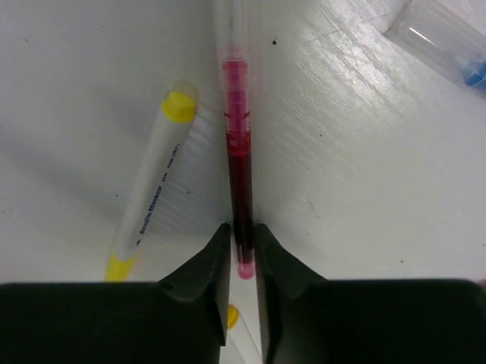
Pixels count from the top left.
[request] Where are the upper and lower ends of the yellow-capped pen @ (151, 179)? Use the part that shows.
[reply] (189, 82) and (112, 282)
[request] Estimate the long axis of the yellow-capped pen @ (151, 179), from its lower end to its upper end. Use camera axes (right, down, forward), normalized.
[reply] [0.44, -0.74, -0.51]
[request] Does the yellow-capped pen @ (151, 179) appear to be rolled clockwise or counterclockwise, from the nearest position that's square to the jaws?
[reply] CW
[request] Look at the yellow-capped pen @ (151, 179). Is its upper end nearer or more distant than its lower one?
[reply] nearer
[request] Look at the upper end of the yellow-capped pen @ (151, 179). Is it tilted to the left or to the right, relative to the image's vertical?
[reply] right
